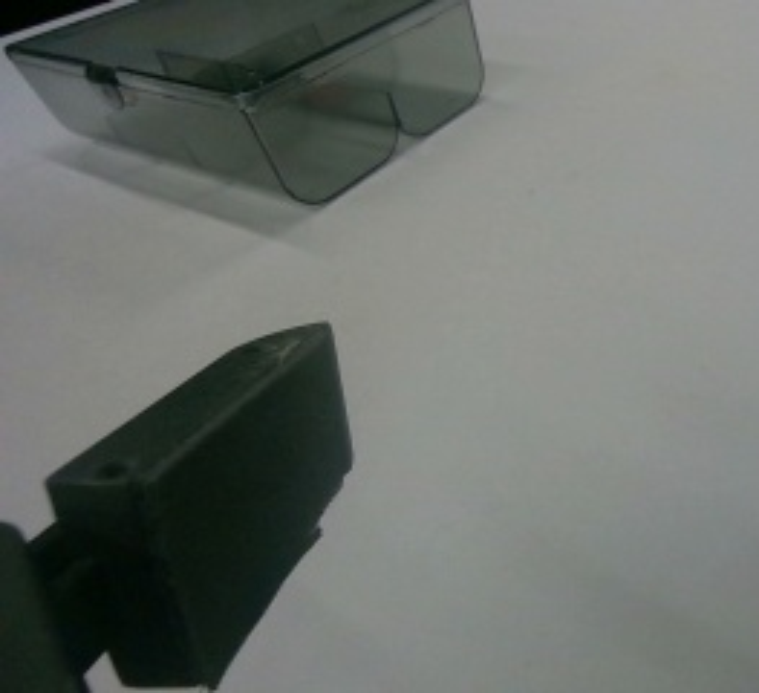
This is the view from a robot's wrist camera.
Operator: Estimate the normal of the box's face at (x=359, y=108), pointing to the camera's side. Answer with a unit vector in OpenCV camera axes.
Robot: x=0.66, y=0.30, z=-0.69
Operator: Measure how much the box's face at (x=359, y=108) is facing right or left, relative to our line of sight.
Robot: right by 40 degrees
